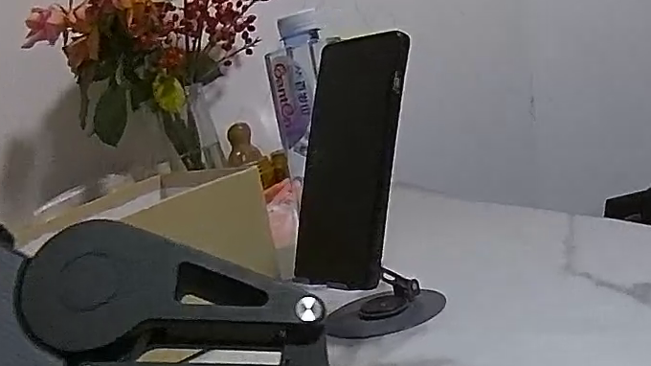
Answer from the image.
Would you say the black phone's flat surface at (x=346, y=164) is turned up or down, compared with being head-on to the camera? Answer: Up.
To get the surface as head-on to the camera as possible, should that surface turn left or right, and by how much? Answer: Turn it 46 degrees right.
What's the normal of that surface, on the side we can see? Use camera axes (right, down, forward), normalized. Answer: (-0.74, -0.10, -0.67)
